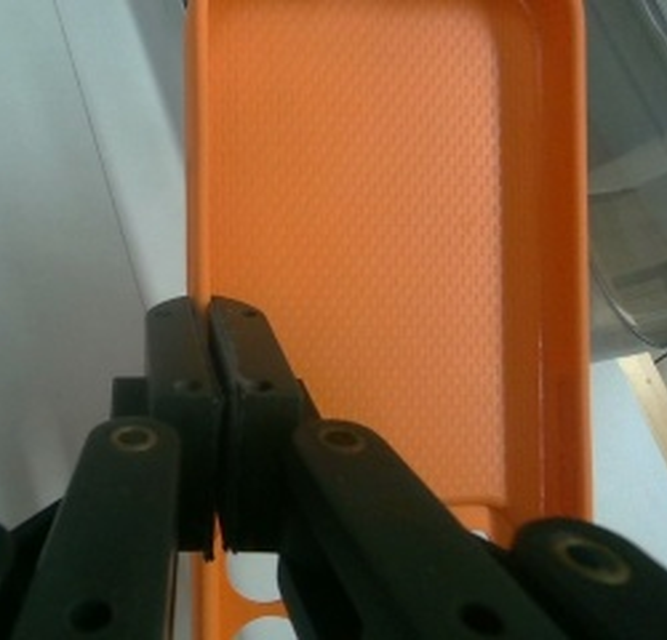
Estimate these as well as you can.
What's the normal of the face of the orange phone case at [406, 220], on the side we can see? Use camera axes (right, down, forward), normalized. [0.37, 0.04, -0.93]
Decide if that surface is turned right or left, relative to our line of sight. right
